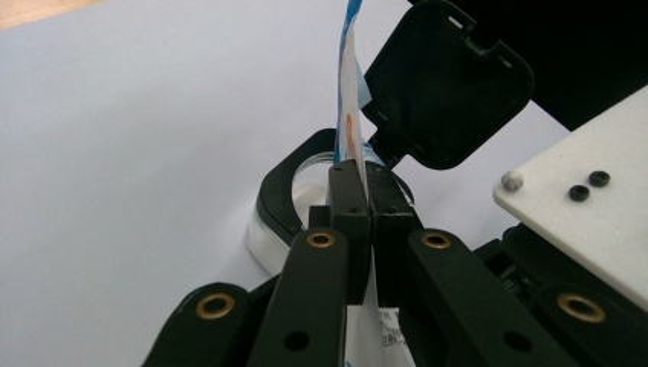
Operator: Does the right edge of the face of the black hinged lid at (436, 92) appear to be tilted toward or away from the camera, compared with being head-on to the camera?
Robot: Toward.
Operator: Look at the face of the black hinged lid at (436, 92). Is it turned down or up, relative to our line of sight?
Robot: Down.
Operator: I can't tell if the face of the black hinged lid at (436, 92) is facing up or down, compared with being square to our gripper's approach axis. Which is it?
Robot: Down.
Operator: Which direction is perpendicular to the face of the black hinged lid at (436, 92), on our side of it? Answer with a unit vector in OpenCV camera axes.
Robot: [-0.51, 0.44, -0.74]
